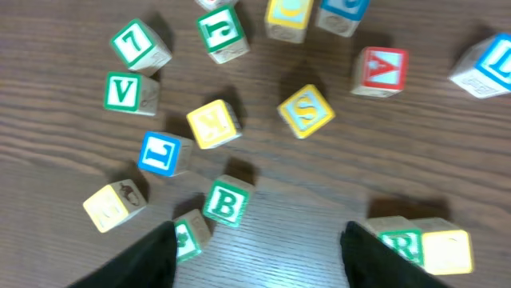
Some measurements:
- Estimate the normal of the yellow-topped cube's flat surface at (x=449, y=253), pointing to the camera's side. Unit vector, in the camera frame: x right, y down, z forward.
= [-0.16, 0.03, -0.99]
